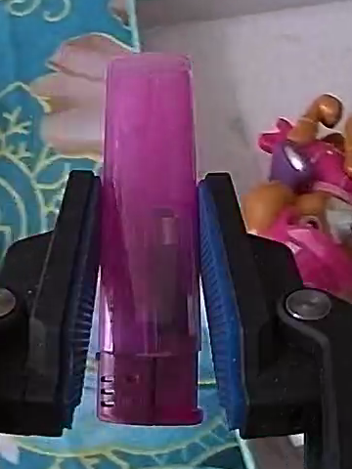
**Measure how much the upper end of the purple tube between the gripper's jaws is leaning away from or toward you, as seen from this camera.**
16° away from me.

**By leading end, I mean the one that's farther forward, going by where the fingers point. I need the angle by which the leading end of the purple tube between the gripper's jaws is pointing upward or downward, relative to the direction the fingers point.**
41° upward.

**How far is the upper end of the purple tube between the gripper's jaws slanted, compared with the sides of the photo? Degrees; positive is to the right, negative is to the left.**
2

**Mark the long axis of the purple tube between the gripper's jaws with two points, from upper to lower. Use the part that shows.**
[154, 54] and [140, 425]

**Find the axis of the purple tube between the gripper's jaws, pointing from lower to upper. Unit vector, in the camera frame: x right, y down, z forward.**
(0.02, -0.97, 0.25)

